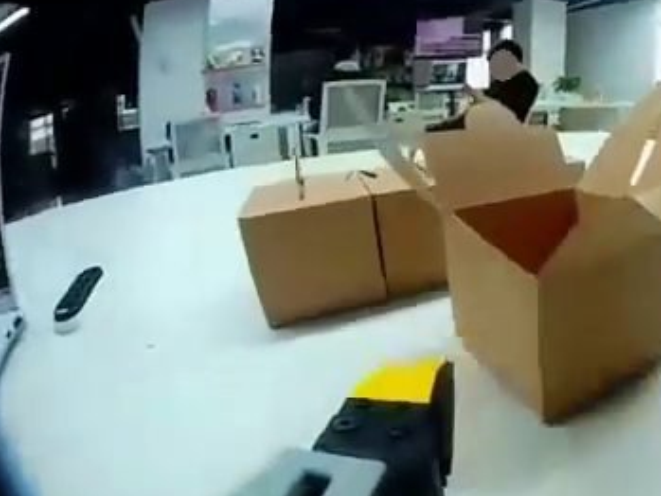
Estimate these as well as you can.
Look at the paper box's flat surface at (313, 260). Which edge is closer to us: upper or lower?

the upper edge

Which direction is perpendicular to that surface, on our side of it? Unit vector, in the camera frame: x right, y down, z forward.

(0.11, 0.35, -0.93)

